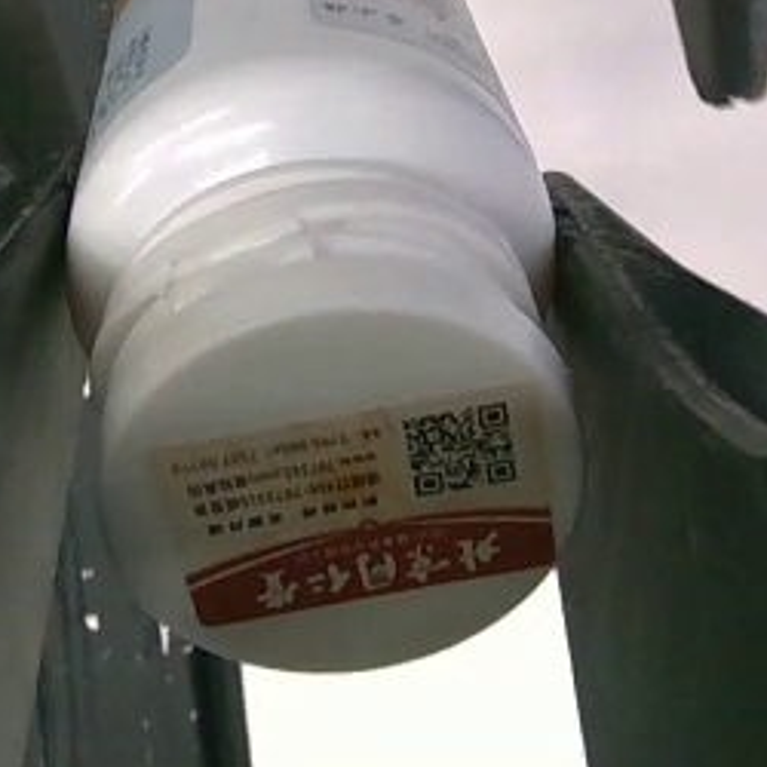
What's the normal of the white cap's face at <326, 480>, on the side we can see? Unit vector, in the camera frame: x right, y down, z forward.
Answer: x=0.13, y=0.62, z=-0.78
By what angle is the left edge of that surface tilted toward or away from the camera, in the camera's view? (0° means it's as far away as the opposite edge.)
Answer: toward by 7°
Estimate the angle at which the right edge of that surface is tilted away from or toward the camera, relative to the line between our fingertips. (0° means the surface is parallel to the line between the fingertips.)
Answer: away by 5°
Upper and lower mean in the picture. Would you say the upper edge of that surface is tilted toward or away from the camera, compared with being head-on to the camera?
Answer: toward
